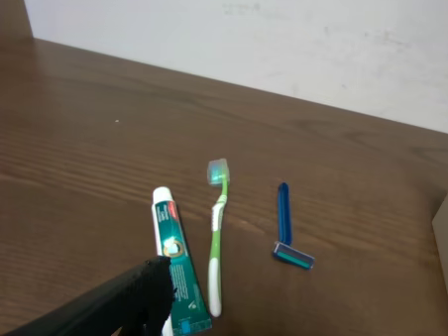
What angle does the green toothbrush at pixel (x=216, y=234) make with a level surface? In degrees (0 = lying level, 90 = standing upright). 0 deg
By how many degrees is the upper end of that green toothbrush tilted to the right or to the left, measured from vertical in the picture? right by 3 deg
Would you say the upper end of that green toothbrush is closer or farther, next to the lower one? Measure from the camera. farther
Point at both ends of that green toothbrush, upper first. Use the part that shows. (x=221, y=158) and (x=212, y=317)
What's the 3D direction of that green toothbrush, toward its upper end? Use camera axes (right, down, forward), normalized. (0.03, -0.59, 0.80)
